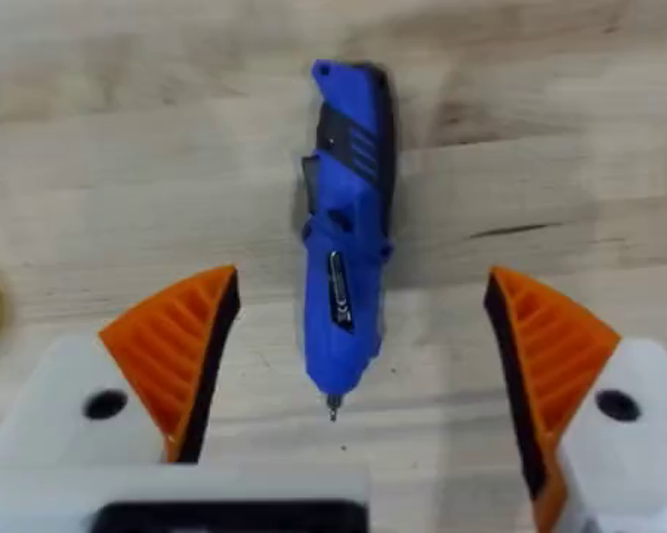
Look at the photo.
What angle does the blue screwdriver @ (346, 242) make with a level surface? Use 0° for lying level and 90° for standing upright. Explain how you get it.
Ends: lower (337, 420); upper (355, 62)
Axis, upper to lower (right, down, forward): x=-0.04, y=0.99, z=0.15
Up: x=-0.07, y=0.22, z=-0.97
Result: 4 degrees
